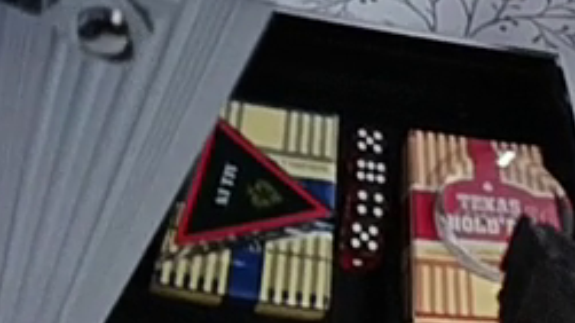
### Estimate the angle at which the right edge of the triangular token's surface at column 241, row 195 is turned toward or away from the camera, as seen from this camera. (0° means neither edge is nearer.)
11° away

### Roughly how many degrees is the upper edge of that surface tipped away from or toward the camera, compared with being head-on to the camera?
30° away

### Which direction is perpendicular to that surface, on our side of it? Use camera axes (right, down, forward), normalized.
(0.21, -0.53, -0.82)

